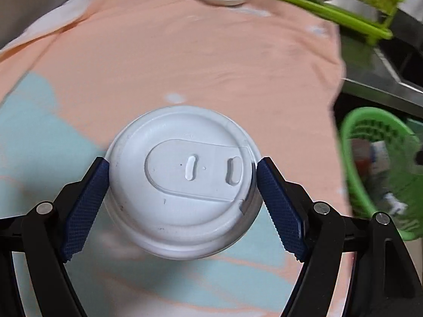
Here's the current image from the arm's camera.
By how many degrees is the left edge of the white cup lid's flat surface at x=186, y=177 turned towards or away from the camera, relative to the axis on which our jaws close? 0°
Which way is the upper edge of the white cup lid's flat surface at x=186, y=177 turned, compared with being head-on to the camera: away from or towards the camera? away from the camera
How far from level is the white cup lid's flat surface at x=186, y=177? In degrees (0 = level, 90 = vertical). 7°
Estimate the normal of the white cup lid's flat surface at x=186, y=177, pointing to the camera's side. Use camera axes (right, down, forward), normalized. (0.12, -0.40, -0.91)
